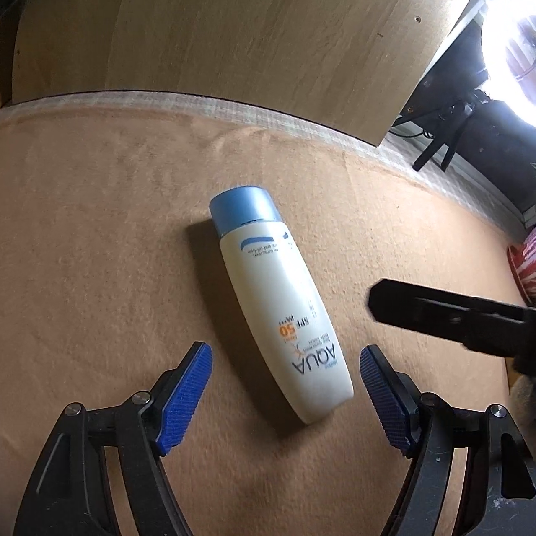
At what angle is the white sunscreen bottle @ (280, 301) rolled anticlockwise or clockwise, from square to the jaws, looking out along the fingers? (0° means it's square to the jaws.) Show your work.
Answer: Ends: upper (231, 188); lower (331, 413)
Axis, lower to upper (right, down, forward): (-0.39, -0.89, 0.26)
Fingers: (0.06, -0.23, 0.97)
Result: Anticlockwise by 27 degrees.
